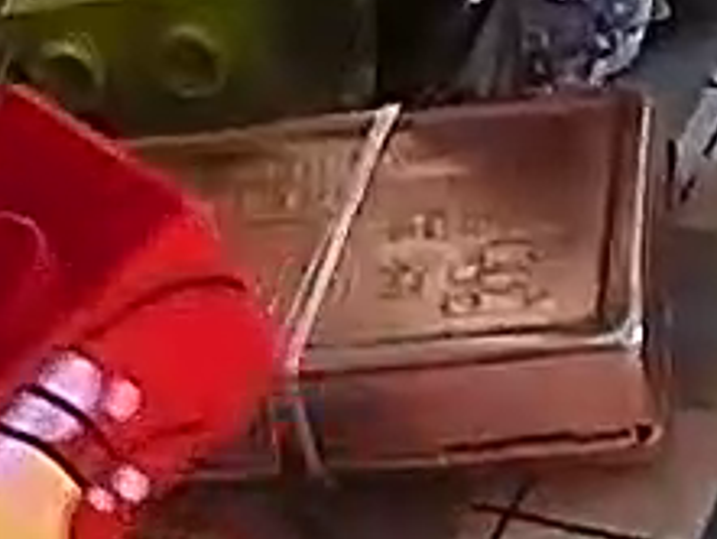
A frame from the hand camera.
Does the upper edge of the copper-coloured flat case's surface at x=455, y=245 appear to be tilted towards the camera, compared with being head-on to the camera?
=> nope
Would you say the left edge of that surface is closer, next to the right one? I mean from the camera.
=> nope
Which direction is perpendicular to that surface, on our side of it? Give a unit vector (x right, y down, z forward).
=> (-0.26, -0.73, -0.63)
